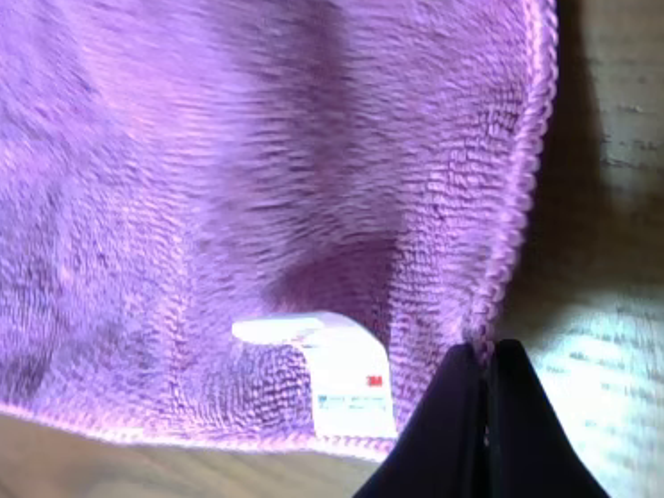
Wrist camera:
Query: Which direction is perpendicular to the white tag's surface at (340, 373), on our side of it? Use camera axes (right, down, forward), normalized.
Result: [-0.62, 0.22, -0.76]
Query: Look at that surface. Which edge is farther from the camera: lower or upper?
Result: Lower.
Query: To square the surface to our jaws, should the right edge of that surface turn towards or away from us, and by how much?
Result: Turn it away from us by 24°.
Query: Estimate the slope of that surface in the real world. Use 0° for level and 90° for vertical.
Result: 10°.
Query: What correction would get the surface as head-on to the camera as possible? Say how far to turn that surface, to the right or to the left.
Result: Turn it right by 40°.
